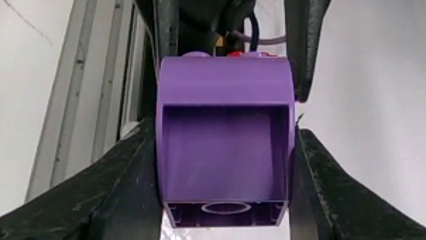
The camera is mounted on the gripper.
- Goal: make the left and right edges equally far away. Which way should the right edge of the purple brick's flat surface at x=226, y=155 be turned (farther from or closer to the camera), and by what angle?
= Turn it 4° farther from the camera
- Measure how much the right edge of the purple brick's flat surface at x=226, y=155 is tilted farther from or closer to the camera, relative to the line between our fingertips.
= 1° closer
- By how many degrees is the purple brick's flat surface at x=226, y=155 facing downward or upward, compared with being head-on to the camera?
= 5° up
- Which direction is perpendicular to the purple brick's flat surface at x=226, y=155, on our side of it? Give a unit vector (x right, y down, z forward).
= x=-0.09, y=-0.16, z=-0.98
